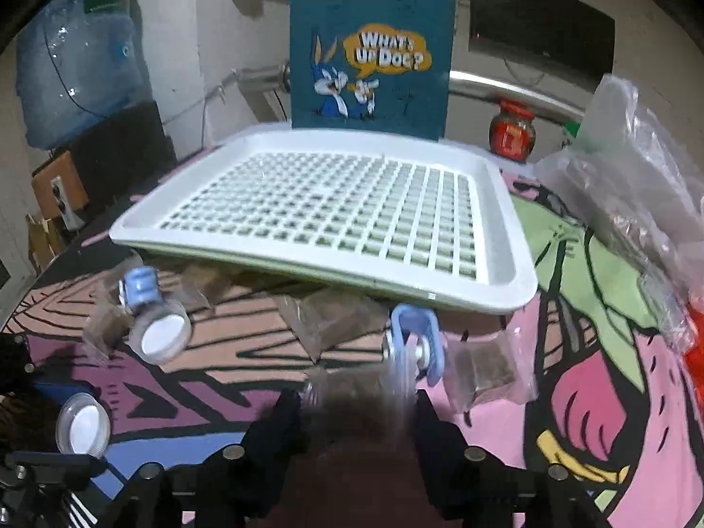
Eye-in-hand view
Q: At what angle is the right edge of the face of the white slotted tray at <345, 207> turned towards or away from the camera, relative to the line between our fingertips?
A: 0°
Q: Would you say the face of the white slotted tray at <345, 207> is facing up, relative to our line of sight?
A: yep
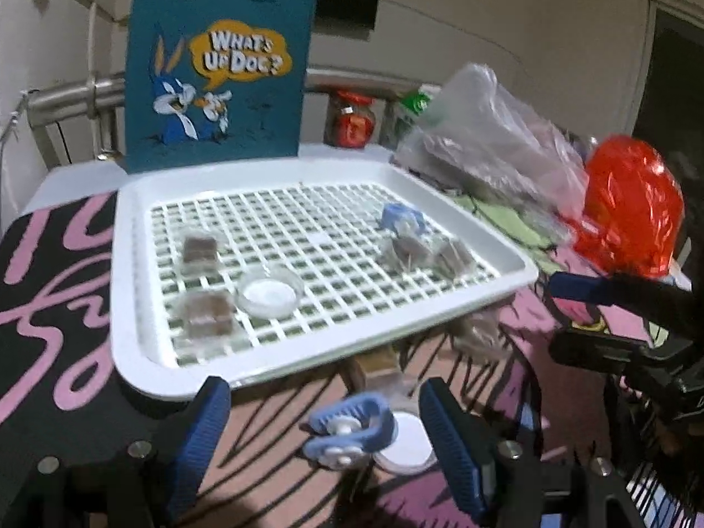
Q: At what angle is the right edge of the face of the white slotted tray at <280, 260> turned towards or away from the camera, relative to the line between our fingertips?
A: 7° away from the camera
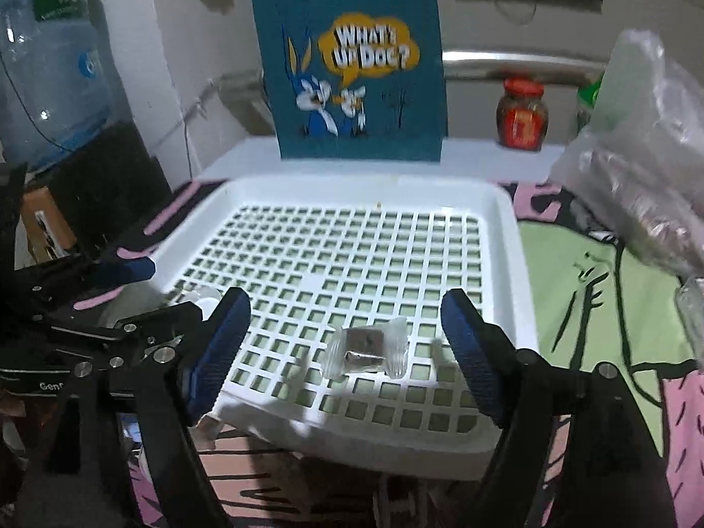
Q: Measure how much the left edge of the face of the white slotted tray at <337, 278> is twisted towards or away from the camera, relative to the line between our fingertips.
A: 9° away from the camera
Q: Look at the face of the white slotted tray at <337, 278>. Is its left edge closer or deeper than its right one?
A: deeper
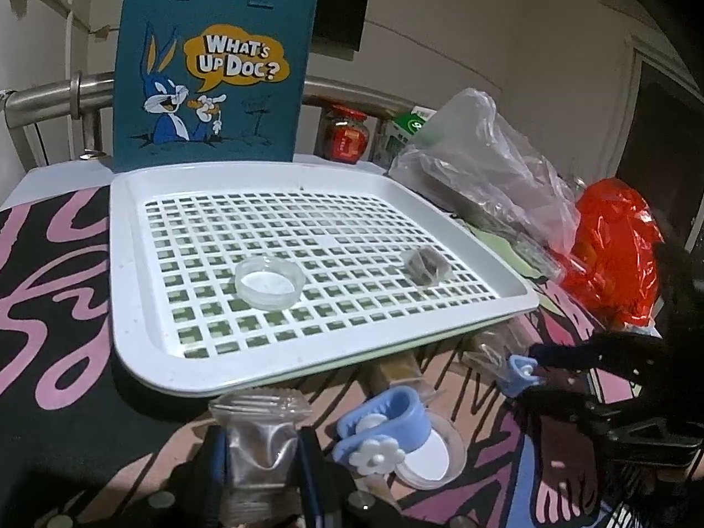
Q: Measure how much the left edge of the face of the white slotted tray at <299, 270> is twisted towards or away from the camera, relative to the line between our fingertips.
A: 6° towards the camera
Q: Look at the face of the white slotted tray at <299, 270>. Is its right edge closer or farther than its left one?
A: farther
